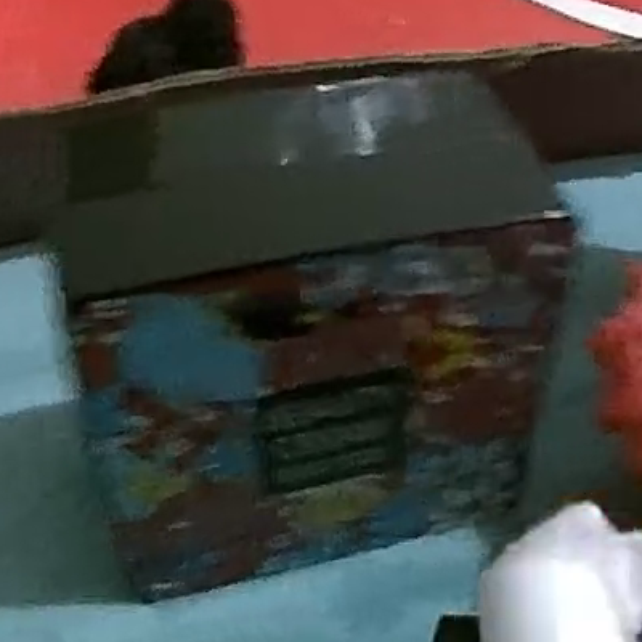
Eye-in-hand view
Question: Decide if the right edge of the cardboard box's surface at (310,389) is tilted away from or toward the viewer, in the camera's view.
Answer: Away from the viewer.

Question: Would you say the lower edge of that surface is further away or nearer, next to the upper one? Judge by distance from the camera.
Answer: Further away.

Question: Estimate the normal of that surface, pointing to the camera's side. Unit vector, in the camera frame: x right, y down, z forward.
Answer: (0.26, 0.65, -0.71)

